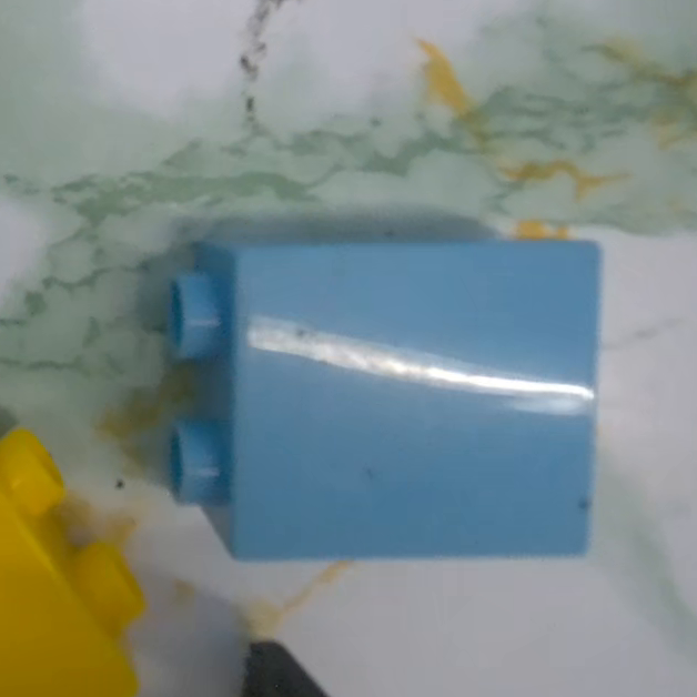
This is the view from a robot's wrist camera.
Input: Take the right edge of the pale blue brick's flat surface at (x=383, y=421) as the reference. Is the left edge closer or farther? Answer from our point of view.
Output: Closer
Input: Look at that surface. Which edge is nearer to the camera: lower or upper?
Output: The upper edge
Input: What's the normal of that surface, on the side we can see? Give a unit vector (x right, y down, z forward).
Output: x=0.40, y=0.20, z=-0.89
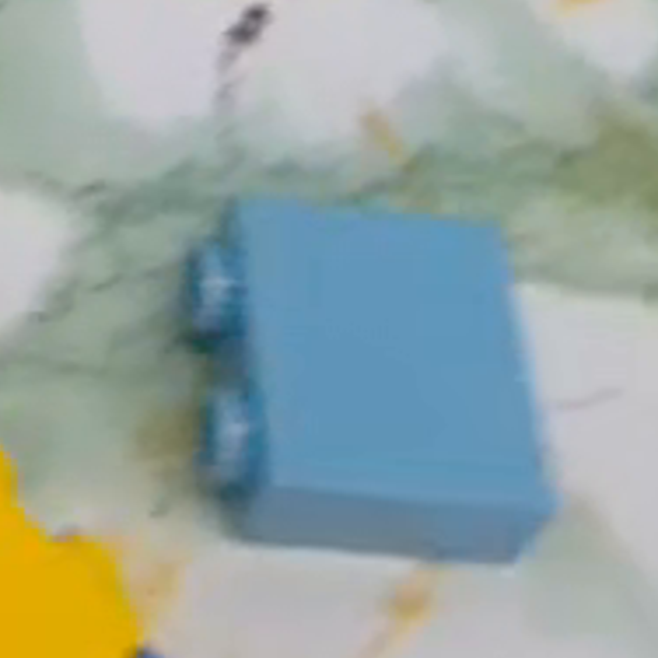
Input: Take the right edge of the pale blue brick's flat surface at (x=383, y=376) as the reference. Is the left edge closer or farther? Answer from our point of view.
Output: Closer
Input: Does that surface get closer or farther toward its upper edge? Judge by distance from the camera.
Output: Farther
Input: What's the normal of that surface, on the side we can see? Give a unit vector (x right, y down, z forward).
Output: x=0.34, y=-0.38, z=-0.86
